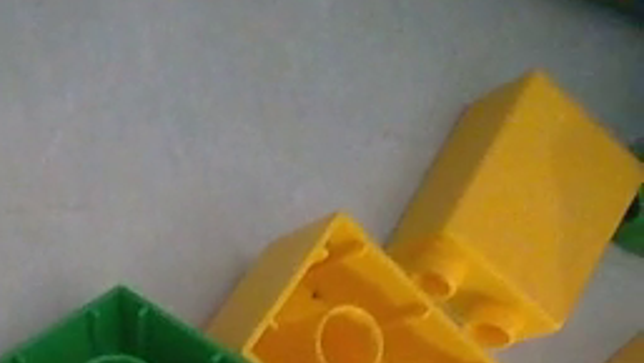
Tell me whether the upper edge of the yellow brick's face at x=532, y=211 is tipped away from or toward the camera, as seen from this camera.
Away
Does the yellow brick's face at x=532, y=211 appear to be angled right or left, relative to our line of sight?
Right
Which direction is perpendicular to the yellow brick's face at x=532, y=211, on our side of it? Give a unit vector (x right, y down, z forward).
x=0.59, y=-0.31, z=-0.74
